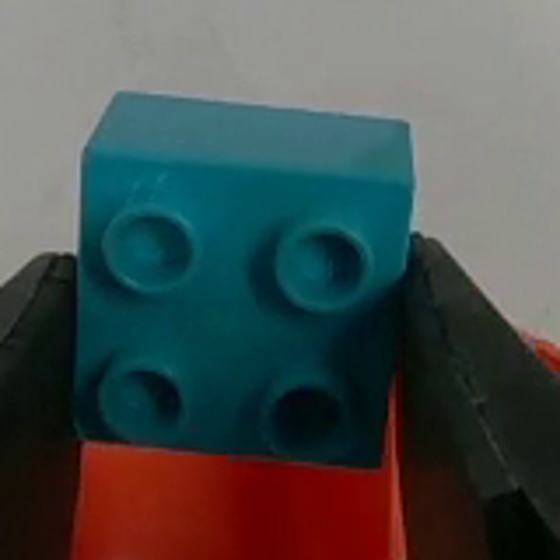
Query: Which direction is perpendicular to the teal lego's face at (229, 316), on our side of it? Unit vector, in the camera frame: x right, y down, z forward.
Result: (-0.04, 0.40, -0.91)
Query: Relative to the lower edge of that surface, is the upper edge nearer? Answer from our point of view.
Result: yes
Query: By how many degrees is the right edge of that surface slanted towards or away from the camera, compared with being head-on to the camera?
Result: towards by 5°
